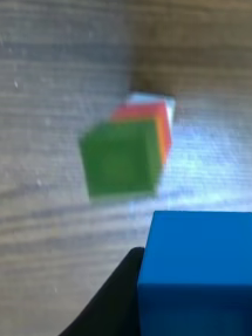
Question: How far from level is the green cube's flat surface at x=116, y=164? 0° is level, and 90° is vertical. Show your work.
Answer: Normal (right, down, forward): (-0.15, 0.29, -0.95)
Up: (-0.19, 0.30, -0.93)
Result: 3 degrees

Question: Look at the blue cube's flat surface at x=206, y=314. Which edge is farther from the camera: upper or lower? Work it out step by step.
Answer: Normal (right, down, forward): (-0.18, 0.33, -0.93)
Result: lower

